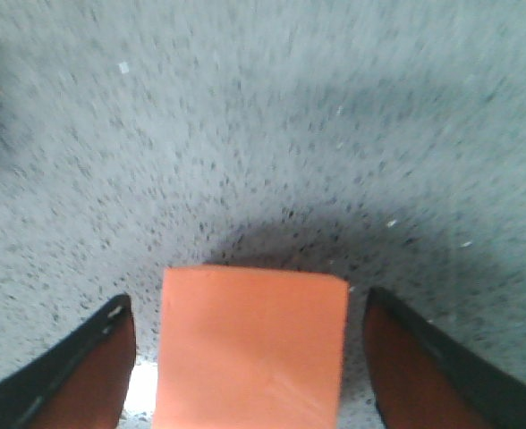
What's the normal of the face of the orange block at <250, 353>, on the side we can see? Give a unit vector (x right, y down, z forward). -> (-0.04, -0.07, -1.00)
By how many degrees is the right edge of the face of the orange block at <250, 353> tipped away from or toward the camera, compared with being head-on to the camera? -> toward by 4 deg
